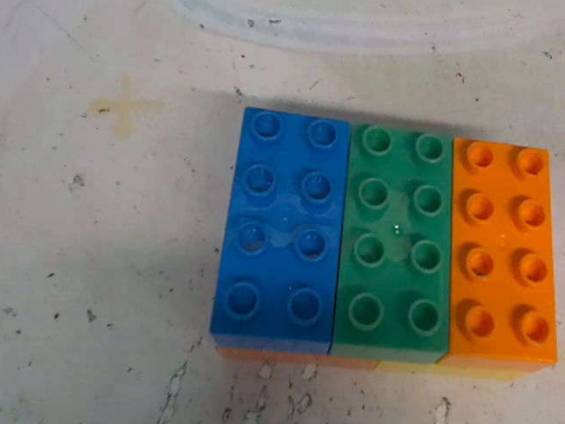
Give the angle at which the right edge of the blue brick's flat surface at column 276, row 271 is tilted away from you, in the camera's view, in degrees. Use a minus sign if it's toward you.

-3

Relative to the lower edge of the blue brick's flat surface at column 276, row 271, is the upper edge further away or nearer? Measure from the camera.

further away

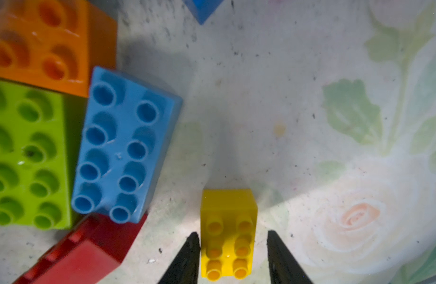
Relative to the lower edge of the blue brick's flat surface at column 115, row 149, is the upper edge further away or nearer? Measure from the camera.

nearer

